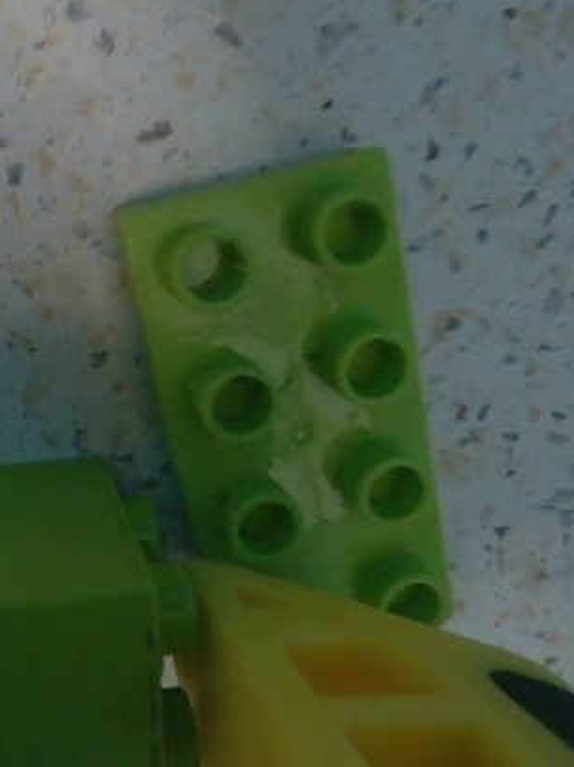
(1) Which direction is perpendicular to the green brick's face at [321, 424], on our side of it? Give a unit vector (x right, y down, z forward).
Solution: [0.36, 0.29, -0.89]
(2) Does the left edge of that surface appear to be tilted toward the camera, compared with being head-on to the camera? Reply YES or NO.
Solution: YES
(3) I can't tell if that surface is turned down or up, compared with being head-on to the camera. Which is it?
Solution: down
